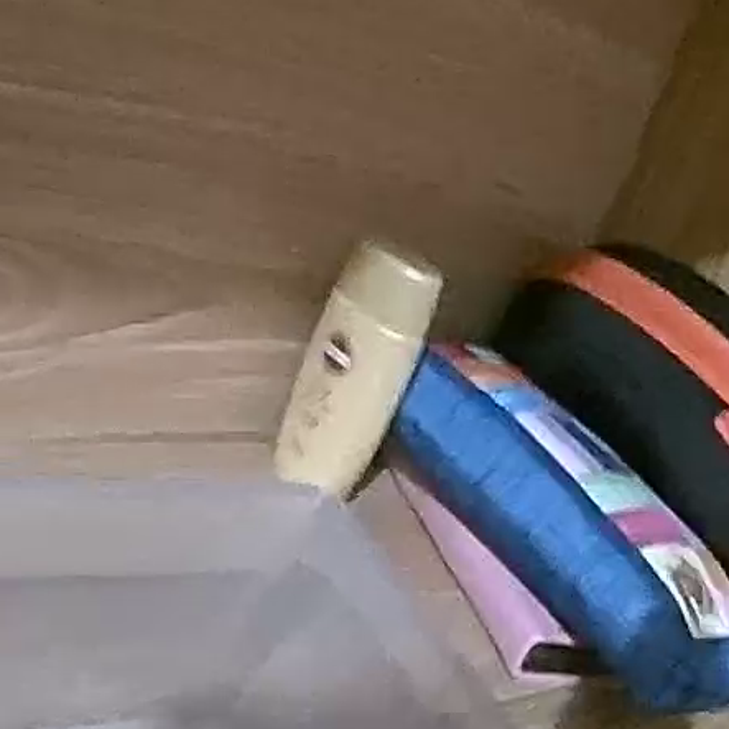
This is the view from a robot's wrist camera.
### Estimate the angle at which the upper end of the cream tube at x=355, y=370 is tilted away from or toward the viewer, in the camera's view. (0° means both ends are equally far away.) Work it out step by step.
Ends: upper x=404, y=250; lower x=304, y=491
Axis, lower to upper (right, down, forward): x=0.37, y=-0.87, z=-0.34
Result: Toward by 21°.

